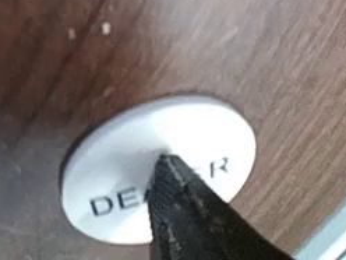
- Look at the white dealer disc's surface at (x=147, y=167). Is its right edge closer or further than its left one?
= Further
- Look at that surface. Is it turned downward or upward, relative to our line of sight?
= Down
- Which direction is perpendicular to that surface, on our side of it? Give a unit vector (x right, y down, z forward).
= (0.31, 0.63, -0.71)
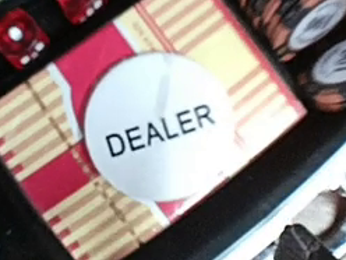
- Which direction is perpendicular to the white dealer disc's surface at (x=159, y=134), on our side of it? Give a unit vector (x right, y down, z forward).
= (0.16, 0.00, -0.99)
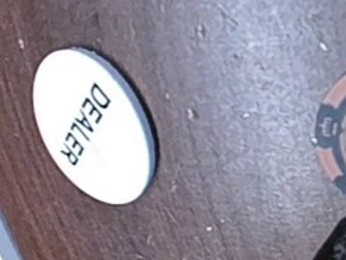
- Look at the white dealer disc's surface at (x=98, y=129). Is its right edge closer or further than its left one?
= Closer
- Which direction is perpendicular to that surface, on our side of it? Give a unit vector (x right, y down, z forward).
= (-0.53, 0.41, -0.74)
